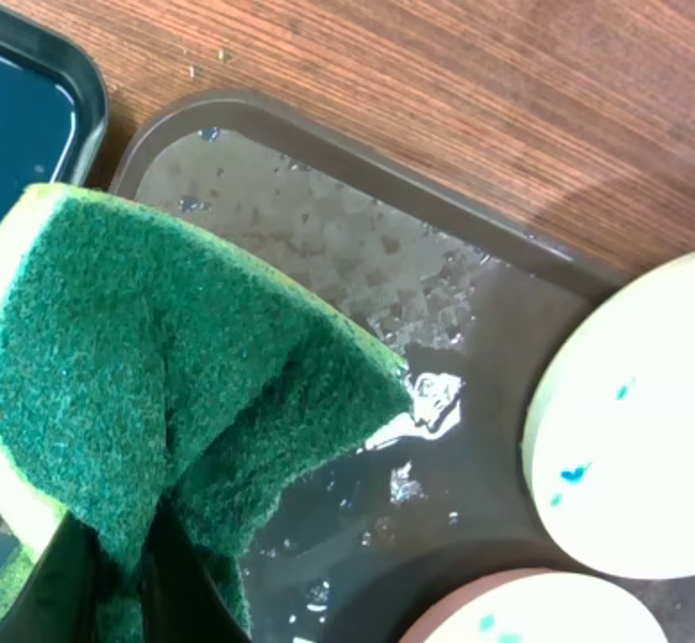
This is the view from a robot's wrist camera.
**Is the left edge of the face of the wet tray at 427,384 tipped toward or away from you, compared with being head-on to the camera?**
toward me

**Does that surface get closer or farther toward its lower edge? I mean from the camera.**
farther

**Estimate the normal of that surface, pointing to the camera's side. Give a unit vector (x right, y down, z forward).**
[0.45, 0.22, -0.86]

